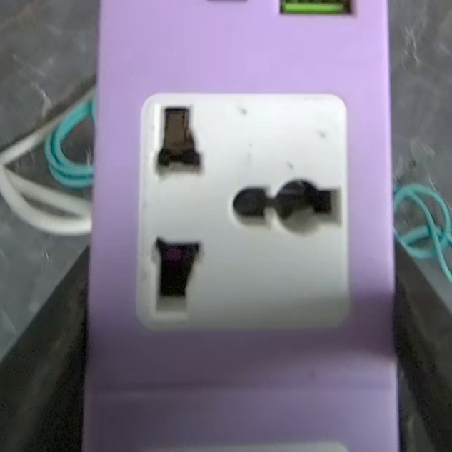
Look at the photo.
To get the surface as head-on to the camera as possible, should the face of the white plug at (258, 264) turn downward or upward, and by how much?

Turn it 21° up.

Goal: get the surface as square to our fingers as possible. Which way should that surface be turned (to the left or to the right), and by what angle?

Turn it 5° left.

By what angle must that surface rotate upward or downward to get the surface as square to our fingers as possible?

Turn it 33° down.

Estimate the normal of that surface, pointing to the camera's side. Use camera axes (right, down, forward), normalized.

[0.04, 0.30, -0.95]

